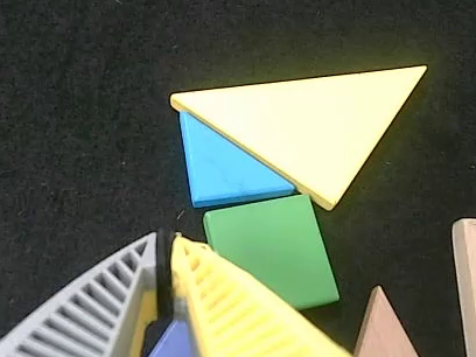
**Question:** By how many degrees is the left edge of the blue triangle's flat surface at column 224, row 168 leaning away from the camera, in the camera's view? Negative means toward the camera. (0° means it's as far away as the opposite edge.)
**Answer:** -5

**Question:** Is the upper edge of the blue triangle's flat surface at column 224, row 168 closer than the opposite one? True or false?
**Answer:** false

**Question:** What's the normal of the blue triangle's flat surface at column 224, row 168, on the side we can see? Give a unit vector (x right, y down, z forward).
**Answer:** [0.11, -0.38, -0.92]

